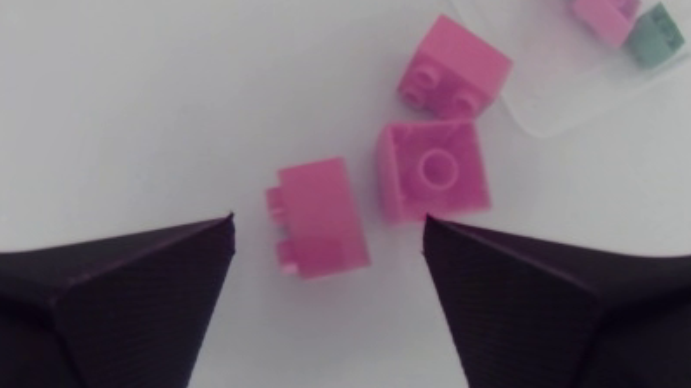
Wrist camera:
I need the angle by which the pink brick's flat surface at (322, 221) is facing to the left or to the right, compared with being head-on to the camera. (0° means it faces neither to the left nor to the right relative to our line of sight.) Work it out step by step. Normal (right, down, forward): (0.09, -0.18, -0.98)
Result: 2° right
